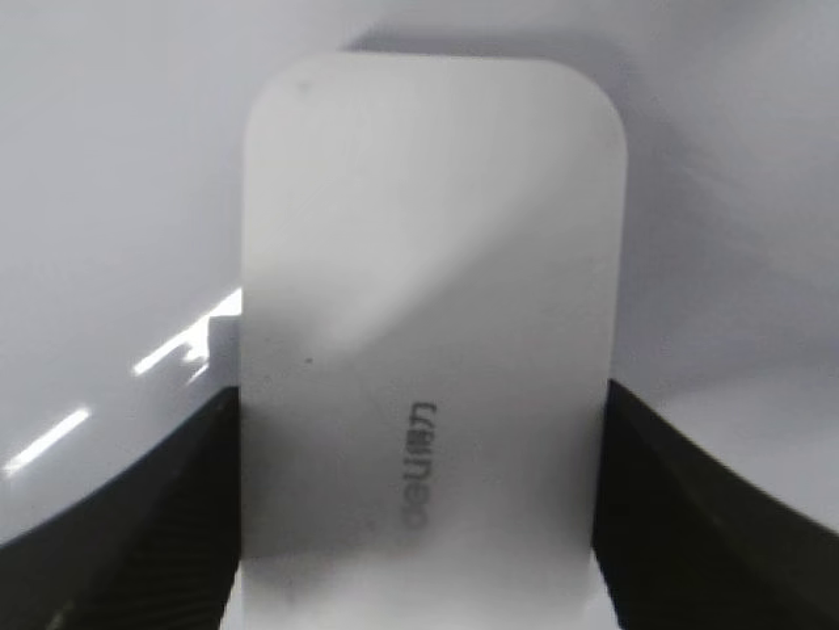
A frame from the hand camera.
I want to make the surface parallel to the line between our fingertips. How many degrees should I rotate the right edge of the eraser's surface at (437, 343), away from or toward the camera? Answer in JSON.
{"turn": "none", "degrees": 0}

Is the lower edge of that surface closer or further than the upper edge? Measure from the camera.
Further.

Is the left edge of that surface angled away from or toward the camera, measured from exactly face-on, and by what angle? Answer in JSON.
{"direction": "toward", "degrees": 3}

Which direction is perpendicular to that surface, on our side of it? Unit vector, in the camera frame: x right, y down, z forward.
[0.02, 0.13, -0.99]

